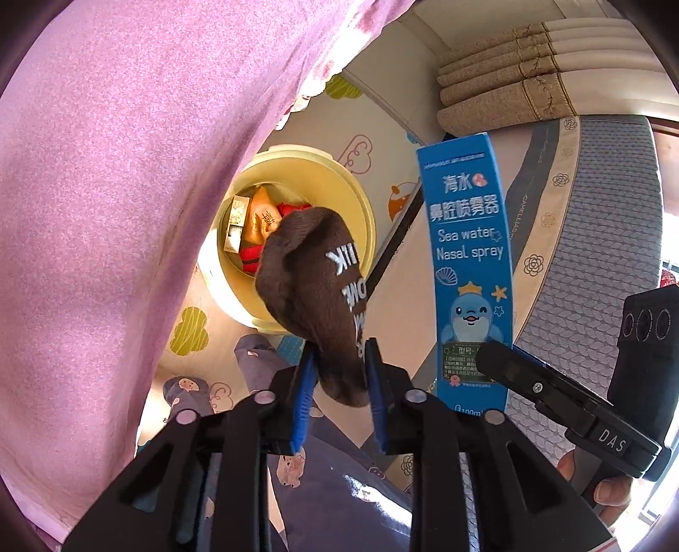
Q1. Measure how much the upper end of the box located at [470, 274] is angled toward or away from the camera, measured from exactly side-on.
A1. toward the camera by 4 deg

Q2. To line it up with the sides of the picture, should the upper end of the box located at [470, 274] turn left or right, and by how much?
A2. turn it left by 1 deg

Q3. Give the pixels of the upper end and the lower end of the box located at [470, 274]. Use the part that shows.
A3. [461, 135] and [454, 413]

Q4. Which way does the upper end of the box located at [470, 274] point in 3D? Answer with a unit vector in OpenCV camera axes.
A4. (-0.01, -1.00, -0.06)

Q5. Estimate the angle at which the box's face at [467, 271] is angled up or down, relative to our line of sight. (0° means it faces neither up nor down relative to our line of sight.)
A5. down by 2 deg

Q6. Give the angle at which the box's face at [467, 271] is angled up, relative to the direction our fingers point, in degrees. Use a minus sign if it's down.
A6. 9

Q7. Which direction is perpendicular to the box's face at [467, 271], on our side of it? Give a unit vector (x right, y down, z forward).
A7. (-0.55, 0.06, -0.83)

